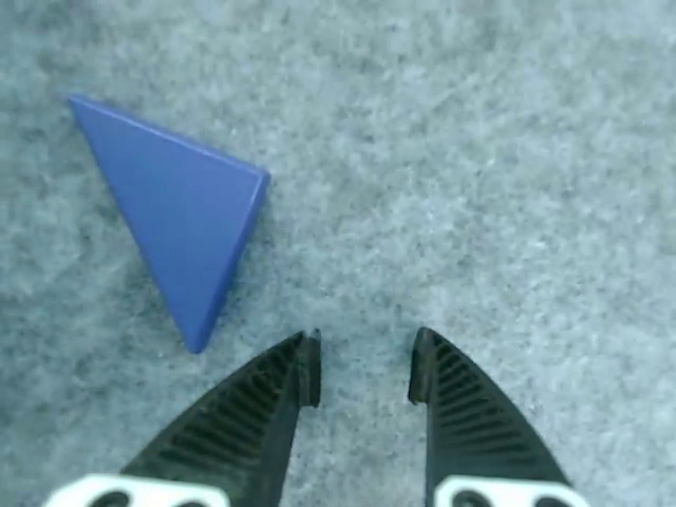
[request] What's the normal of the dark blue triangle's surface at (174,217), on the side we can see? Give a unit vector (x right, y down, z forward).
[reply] (0.02, 0.10, -0.99)
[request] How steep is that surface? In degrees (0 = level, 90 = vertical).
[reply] 2°.
